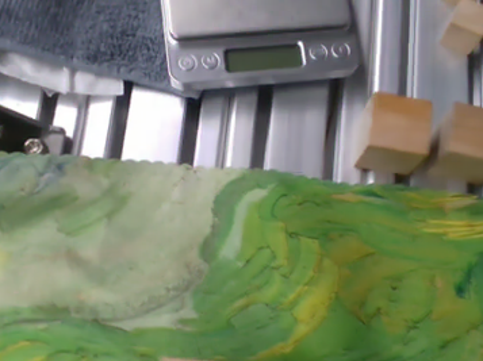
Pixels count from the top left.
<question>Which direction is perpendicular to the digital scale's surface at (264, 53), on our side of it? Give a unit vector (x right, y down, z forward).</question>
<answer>[0.10, -0.14, -0.99]</answer>
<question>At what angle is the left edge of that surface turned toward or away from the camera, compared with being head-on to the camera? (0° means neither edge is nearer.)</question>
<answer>toward by 8 degrees</answer>
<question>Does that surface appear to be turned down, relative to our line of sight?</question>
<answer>no</answer>
